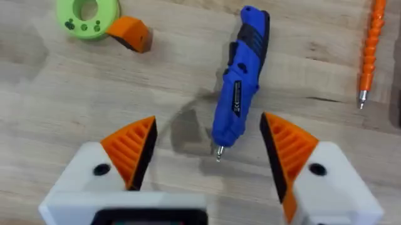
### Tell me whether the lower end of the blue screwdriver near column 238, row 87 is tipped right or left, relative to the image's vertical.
Left.

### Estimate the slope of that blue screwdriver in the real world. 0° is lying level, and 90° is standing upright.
3°.

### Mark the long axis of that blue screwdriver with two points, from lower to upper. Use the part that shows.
column 217, row 161 and column 260, row 8

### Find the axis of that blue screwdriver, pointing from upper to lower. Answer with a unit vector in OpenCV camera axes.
[-0.27, 0.96, -0.01]

